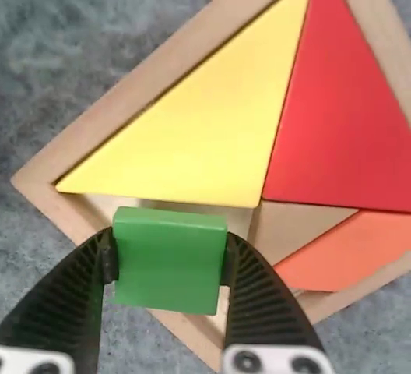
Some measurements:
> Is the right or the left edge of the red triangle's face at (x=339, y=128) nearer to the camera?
The left edge.
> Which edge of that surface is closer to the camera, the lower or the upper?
The upper edge.
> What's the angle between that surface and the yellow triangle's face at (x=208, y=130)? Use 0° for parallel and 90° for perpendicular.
2°.
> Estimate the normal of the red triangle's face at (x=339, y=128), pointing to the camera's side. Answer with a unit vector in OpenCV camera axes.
x=0.16, y=0.42, z=-0.89
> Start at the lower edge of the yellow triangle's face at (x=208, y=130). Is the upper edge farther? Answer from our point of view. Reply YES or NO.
NO
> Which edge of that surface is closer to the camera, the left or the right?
The left edge.
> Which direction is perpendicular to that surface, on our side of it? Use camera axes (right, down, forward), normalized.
x=0.14, y=0.40, z=-0.91
